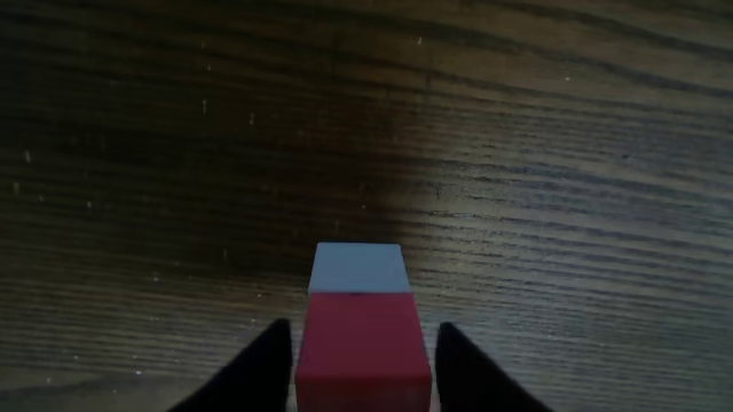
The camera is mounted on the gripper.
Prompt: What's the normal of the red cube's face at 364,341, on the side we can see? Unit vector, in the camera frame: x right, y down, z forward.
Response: [0.05, -0.93, -0.37]

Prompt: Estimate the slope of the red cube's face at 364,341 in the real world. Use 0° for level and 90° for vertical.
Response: 87 degrees

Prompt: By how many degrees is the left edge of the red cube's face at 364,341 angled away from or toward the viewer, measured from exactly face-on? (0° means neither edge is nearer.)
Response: 4 degrees toward the viewer

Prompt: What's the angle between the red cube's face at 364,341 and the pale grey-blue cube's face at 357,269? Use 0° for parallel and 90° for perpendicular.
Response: 5 degrees

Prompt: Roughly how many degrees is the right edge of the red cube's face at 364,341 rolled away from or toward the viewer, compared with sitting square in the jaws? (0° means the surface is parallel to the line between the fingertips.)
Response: 1 degree away from the viewer

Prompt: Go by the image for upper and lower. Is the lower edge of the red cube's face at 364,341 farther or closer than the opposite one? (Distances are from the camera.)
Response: closer

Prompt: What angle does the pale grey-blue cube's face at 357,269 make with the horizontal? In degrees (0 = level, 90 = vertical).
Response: 88 degrees

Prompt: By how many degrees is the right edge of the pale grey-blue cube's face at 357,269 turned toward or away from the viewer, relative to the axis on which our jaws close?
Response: 1 degree away from the viewer

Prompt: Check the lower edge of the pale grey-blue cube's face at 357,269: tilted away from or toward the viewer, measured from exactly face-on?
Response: toward the viewer

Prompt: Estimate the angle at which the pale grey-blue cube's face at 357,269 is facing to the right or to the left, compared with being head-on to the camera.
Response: 4 degrees to the right

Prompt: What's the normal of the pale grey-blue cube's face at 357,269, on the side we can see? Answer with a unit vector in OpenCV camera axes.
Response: [0.04, -0.95, -0.30]

